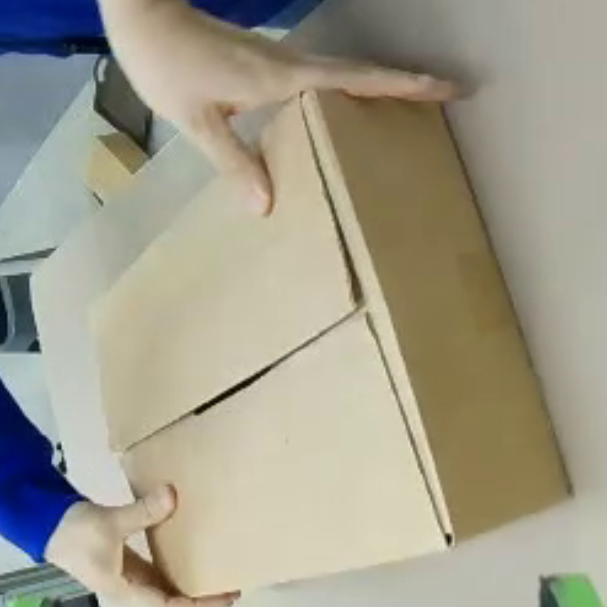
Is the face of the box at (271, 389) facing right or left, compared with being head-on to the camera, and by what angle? 56 deg left
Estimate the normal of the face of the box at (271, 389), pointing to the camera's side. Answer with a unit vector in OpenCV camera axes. [-0.79, 0.12, -0.60]
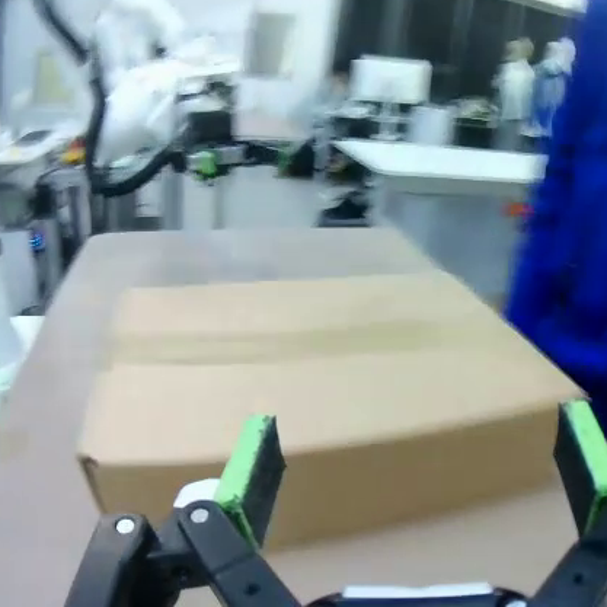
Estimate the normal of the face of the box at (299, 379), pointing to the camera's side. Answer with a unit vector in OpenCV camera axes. [0.06, -0.90, -0.43]
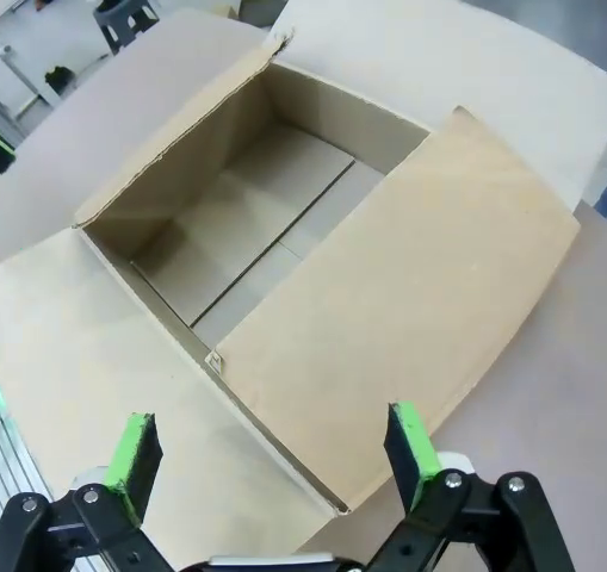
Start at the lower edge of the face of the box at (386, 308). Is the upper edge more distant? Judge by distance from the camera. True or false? true
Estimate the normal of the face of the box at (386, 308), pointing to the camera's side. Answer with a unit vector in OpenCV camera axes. [-0.01, -0.19, -0.98]
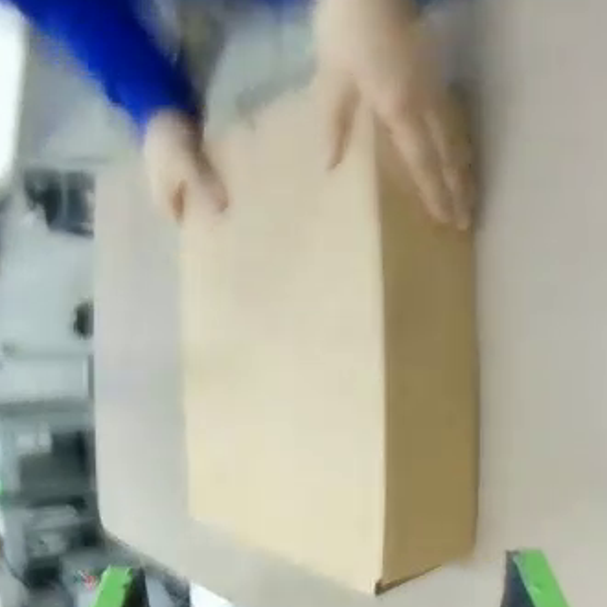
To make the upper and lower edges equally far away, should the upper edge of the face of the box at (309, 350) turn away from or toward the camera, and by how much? turn it 2 deg toward the camera
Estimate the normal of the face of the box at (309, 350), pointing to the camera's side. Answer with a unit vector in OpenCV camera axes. [-0.77, -0.06, -0.64]
